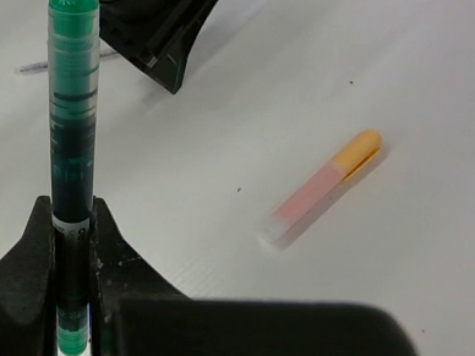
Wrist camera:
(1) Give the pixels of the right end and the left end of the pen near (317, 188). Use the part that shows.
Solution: (379, 134) and (260, 238)
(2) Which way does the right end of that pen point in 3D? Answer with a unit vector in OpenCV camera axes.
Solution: x=0.73, y=-0.67, z=0.13
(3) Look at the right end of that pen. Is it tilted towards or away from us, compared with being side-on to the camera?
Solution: Away
